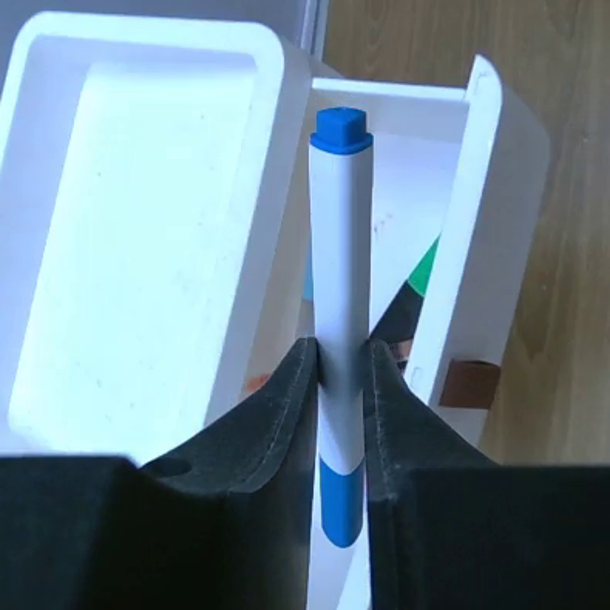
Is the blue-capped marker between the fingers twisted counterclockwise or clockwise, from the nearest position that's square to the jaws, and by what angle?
Clockwise by 1 degree.
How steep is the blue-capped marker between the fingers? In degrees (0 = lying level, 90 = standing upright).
26 degrees.
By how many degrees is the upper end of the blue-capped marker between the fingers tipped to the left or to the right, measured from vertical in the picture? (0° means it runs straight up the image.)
0 degrees.
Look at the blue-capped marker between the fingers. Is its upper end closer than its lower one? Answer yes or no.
Yes.
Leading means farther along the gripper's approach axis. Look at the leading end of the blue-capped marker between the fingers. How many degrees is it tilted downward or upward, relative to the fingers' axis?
Upward by 65 degrees.
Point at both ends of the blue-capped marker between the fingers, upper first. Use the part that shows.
(341, 108) and (341, 547)
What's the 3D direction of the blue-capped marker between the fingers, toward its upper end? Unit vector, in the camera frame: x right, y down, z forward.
x=-0.03, y=-0.89, z=-0.46
